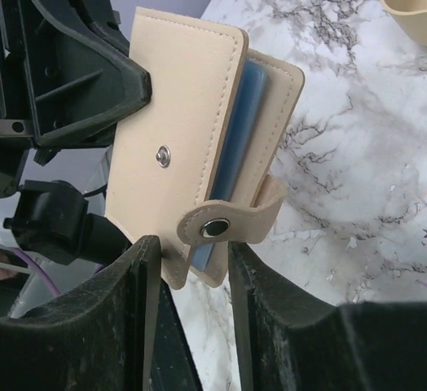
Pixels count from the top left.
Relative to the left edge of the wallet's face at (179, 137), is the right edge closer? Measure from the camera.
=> Yes
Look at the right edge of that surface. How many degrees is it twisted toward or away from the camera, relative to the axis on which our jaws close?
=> Toward by 48°
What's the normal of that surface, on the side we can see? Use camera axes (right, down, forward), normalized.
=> x=-0.73, y=0.09, z=-0.68
